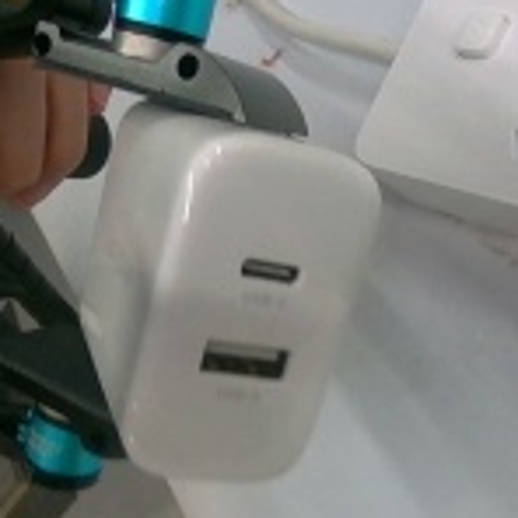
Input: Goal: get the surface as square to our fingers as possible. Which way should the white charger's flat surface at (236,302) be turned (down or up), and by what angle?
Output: turn it 2 deg up
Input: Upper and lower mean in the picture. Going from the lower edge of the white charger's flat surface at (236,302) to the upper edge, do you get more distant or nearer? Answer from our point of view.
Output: nearer
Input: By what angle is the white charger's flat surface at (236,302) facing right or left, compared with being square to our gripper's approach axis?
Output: 8 deg right
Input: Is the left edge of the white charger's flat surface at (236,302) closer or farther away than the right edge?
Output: closer
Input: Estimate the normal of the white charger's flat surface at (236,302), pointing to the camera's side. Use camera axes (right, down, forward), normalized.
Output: [0.21, 0.24, -0.95]
